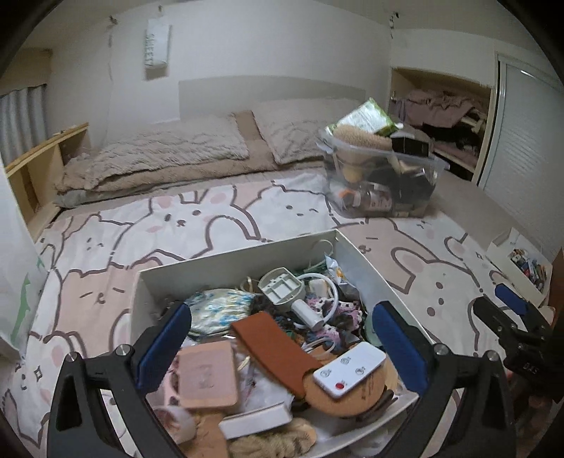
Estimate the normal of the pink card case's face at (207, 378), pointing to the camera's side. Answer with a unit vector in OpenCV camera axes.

(-0.13, -0.81, -0.57)

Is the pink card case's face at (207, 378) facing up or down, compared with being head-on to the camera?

up

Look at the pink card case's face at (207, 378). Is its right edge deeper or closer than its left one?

closer

